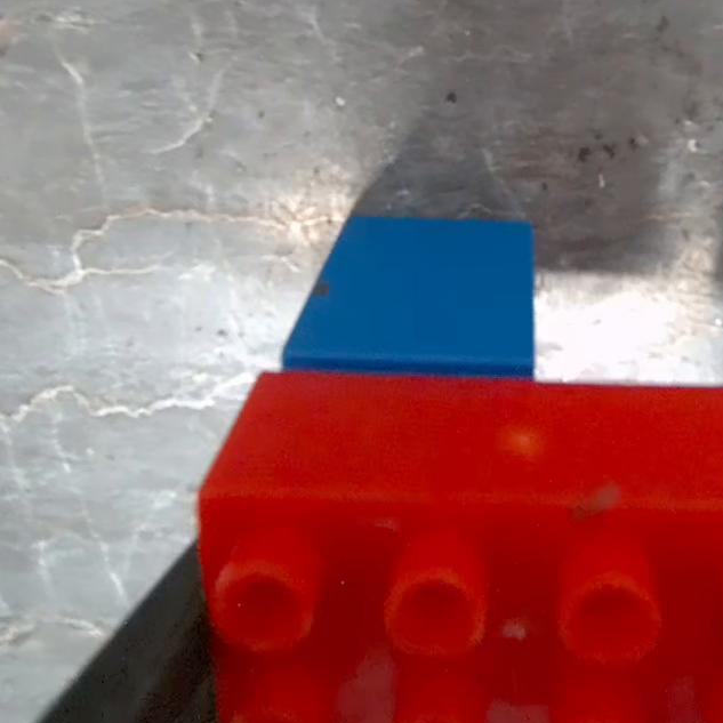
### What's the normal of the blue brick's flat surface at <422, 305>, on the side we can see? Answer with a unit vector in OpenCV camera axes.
[-0.07, -0.79, -0.61]

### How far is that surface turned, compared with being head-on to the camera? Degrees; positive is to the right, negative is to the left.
-3

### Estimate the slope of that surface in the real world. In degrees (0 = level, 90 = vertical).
86°

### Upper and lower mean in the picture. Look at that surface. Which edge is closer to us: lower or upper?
the lower edge

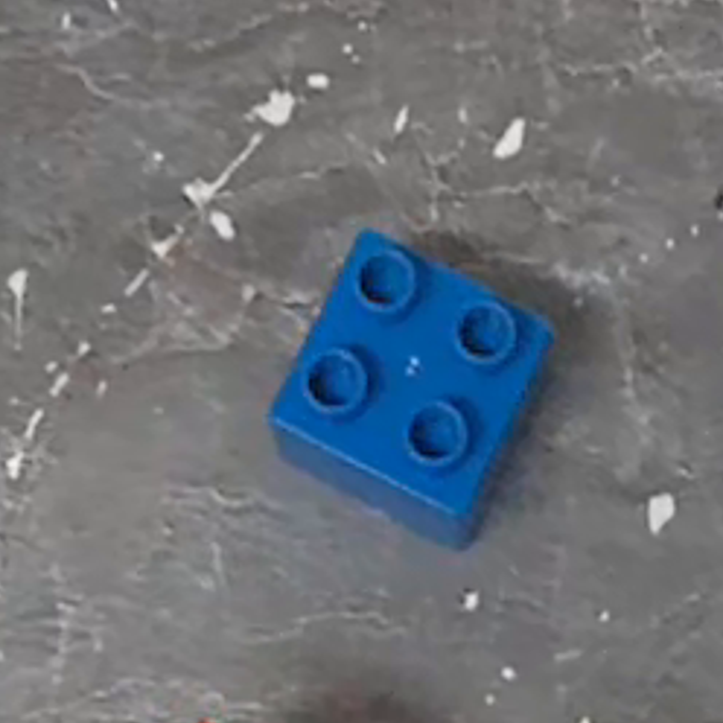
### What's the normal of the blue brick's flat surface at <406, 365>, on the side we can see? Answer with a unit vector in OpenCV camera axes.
[-0.11, -0.35, -0.93]

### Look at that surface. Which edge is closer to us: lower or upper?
the lower edge

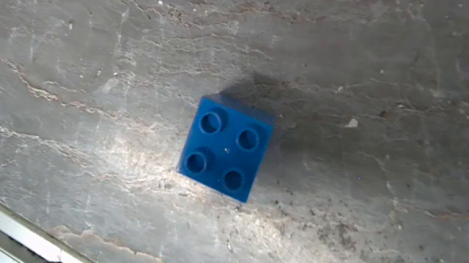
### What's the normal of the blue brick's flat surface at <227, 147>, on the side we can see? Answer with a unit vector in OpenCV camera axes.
[-0.12, 0.14, -0.98]

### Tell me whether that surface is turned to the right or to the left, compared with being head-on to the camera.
to the left

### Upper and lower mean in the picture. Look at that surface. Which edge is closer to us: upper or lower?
the upper edge

